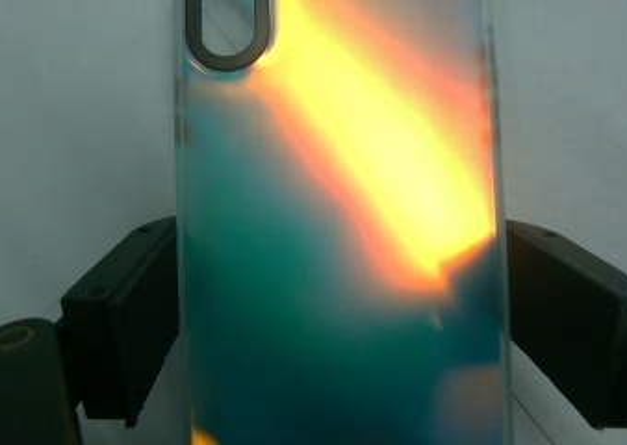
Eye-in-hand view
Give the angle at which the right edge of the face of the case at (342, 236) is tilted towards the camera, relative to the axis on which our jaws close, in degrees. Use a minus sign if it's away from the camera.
2
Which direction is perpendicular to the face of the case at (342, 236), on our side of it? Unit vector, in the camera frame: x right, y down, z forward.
(0.00, -0.02, -1.00)
